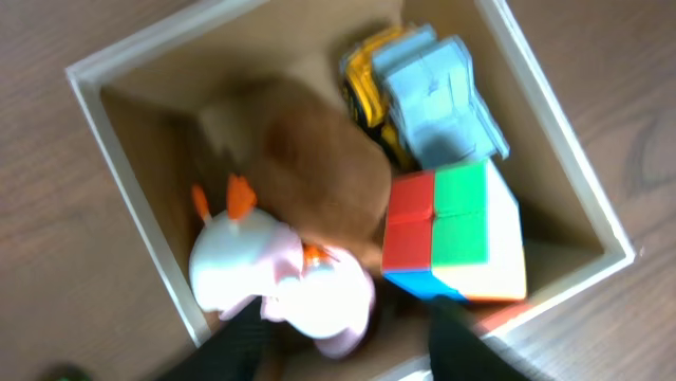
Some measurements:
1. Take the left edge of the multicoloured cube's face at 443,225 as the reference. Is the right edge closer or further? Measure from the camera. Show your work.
Normal (right, down, forward): [-0.58, -0.47, -0.67]
Result: Closer
